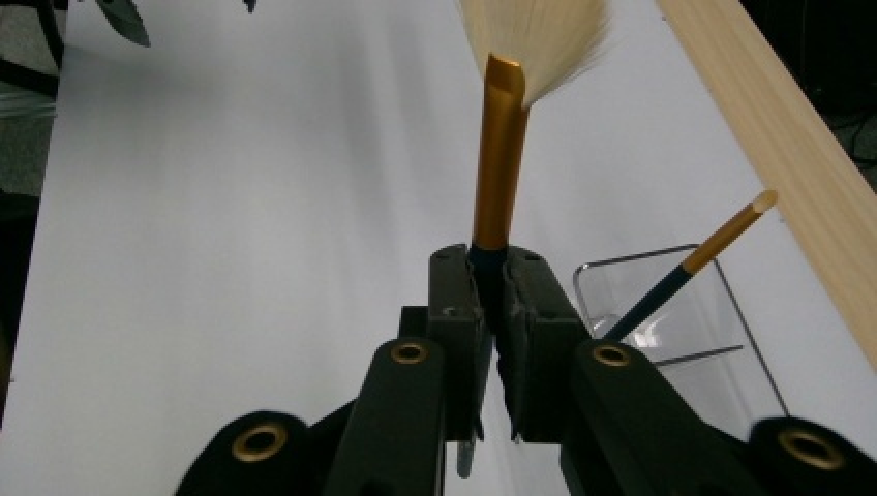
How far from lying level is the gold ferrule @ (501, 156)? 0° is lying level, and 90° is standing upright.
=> 64°.
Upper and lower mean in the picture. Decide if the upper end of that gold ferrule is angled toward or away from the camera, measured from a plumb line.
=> Away from the camera.
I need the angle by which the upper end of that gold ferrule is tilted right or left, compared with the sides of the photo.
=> 7° right.
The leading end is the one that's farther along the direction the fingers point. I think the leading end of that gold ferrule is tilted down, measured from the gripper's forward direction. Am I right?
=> Yep.
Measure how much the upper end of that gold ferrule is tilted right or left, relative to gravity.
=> 6° left.
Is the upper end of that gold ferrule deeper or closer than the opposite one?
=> Closer.
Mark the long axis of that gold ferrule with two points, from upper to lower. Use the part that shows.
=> (513, 55) and (489, 249)
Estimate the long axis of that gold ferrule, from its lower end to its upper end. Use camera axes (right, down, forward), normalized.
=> [0.02, -0.77, -0.64]
